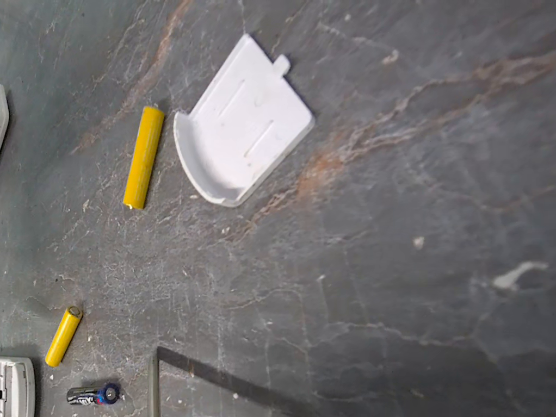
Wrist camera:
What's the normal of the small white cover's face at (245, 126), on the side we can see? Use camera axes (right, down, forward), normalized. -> [-0.52, -0.25, -0.81]
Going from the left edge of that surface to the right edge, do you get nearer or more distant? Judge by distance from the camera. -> Nearer.
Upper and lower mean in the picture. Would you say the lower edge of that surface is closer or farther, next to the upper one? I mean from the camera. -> Closer.
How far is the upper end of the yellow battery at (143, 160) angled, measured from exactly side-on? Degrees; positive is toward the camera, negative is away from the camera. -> -6
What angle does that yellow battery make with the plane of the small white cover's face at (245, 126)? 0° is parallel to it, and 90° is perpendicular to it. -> 1°.
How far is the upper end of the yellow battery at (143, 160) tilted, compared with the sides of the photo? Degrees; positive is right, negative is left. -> 13
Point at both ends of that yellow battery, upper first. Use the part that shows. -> (155, 107) and (132, 208)
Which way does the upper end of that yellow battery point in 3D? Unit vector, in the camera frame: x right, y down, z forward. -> [0.29, -0.95, 0.09]
